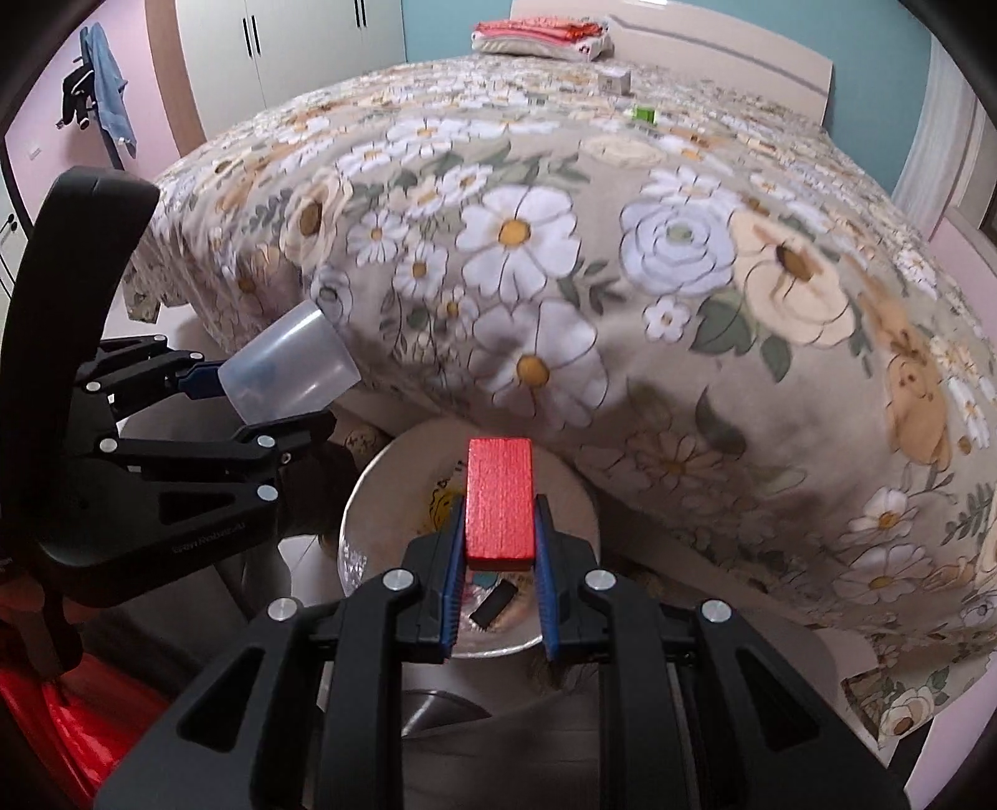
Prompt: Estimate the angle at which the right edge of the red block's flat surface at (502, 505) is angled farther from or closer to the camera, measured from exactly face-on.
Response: 2° closer to the camera.

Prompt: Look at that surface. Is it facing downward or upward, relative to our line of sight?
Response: Upward.

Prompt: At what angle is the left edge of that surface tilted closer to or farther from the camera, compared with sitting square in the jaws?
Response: 2° farther from the camera.

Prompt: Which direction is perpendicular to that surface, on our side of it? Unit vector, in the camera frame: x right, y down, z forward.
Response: x=-0.04, y=-0.58, z=-0.82

